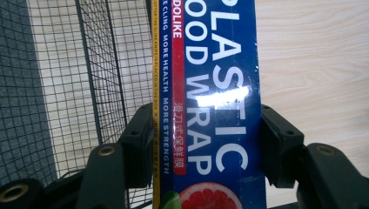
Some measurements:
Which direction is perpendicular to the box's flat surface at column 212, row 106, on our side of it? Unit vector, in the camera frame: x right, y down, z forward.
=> [0.19, -0.13, -0.97]
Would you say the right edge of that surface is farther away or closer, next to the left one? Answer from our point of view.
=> farther away
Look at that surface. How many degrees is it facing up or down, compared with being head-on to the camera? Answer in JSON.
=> {"direction": "up", "degrees": 7}
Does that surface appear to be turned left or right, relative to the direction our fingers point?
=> right
